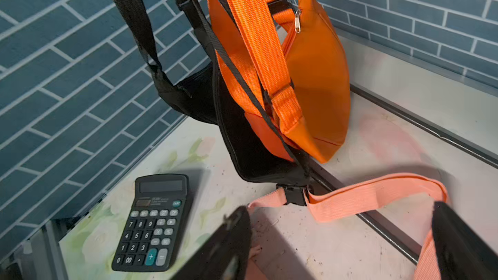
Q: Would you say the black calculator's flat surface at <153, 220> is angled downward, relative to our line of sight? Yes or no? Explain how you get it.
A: Normal (right, down, forward): (-0.48, -0.30, -0.83)
Result: No
